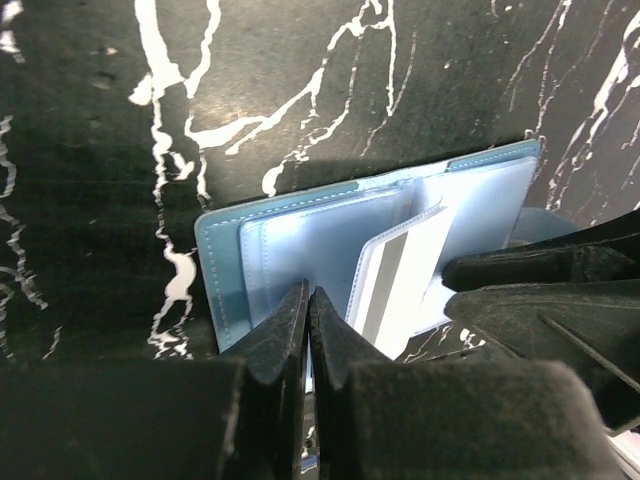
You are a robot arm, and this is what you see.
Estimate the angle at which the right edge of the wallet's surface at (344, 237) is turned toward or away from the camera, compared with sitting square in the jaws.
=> 27 degrees away
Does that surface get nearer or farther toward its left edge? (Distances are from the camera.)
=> nearer
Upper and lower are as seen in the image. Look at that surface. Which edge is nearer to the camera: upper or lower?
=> upper
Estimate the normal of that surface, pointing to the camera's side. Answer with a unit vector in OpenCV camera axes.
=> x=0.46, y=0.47, z=-0.75
